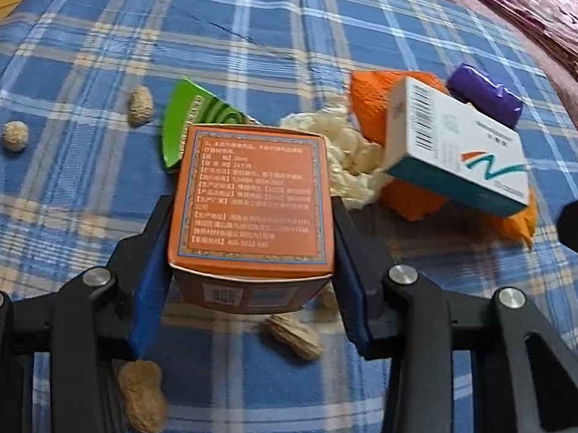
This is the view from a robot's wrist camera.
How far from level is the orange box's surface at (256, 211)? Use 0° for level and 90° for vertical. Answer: 7 deg
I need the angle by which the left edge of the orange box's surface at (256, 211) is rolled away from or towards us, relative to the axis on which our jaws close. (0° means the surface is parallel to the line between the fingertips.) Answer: Towards by 4 deg
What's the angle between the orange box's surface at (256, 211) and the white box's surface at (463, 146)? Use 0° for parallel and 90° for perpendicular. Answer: 13 deg
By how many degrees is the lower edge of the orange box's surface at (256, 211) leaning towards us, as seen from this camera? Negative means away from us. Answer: 25
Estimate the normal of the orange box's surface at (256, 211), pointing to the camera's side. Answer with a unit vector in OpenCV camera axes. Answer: [0.15, -0.41, -0.90]
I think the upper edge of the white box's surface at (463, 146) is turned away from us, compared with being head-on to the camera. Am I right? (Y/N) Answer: Y
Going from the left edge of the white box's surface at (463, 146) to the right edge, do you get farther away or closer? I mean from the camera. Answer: Farther away
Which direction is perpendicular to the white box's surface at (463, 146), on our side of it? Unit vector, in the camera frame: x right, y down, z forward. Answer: [0.35, -0.28, -0.89]
